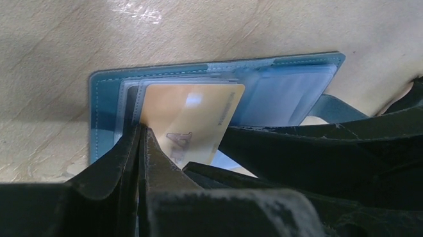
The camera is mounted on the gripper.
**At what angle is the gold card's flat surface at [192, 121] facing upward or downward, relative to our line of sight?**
downward by 44°

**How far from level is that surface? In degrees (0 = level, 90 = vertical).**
9°

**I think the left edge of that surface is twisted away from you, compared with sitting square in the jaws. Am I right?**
nope

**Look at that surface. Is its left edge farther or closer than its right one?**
closer

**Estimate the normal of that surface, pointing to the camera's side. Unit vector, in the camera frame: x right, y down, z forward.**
(0.39, 0.65, -0.65)

